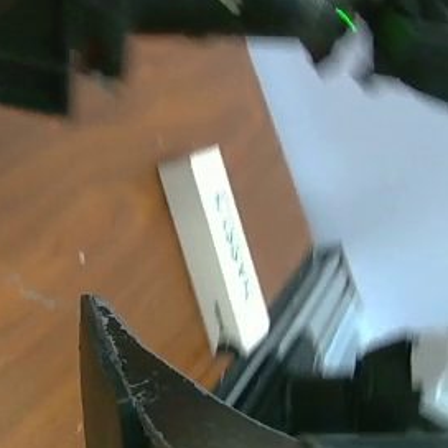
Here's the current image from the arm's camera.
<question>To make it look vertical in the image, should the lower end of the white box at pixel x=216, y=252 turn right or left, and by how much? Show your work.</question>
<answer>Ends: lower x=247, y=354; upper x=185, y=155
Result: Turn it left by 17 degrees</answer>
